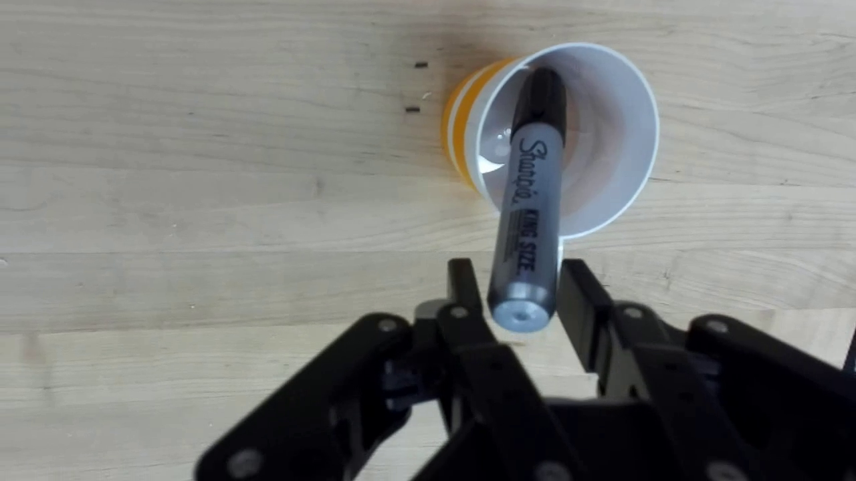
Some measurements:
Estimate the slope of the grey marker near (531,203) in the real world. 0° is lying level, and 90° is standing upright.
51°

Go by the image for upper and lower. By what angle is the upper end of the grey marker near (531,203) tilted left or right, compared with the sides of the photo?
right by 7°

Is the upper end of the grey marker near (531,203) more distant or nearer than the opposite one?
more distant

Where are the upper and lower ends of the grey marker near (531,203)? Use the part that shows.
(548,67) and (515,331)

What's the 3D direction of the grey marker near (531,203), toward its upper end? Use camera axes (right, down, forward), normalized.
x=0.22, y=-0.73, z=0.65

